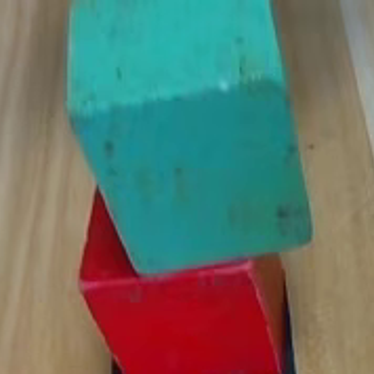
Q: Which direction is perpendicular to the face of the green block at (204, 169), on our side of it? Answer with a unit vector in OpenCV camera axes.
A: [0.01, 0.58, -0.81]
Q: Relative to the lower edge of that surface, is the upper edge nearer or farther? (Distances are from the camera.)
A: nearer
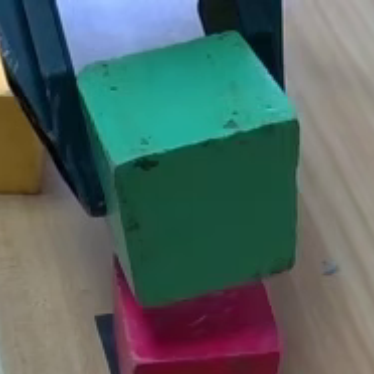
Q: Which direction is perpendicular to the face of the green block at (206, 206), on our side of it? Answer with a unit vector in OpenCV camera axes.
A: [0.26, 0.50, -0.82]
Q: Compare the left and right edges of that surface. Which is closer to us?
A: left
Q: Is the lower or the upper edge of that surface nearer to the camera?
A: upper
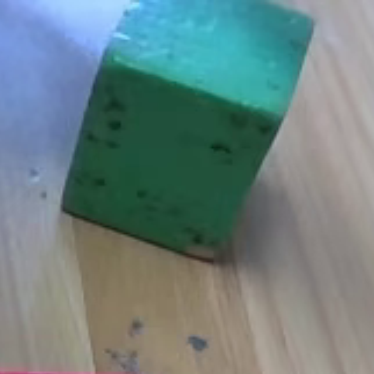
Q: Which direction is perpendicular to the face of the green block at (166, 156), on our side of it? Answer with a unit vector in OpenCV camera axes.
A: [-0.18, 0.57, -0.80]
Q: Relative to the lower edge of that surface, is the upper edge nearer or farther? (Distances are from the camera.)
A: nearer
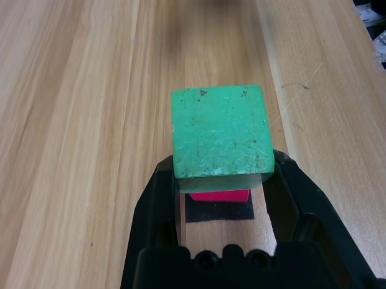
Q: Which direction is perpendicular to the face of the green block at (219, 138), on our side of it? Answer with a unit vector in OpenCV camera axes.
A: [-0.02, -0.33, -0.94]
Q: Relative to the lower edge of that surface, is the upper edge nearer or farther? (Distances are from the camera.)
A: farther
